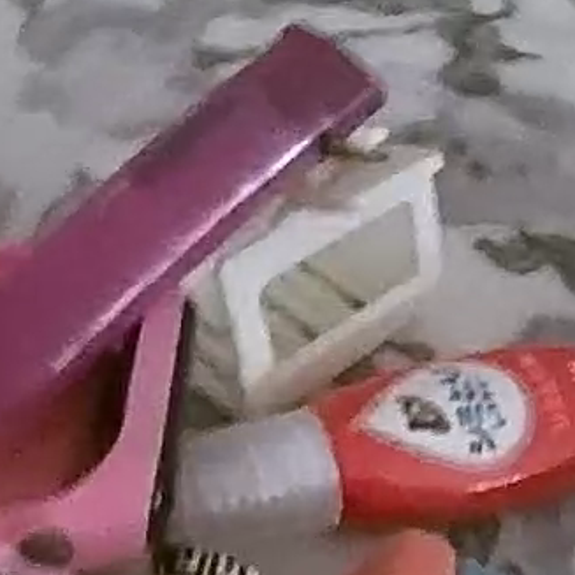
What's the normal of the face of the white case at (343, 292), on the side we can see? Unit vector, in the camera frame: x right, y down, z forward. (0.72, 0.26, -0.65)
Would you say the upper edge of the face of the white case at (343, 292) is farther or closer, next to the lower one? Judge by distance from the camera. closer
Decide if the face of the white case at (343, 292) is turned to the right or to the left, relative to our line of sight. to the right
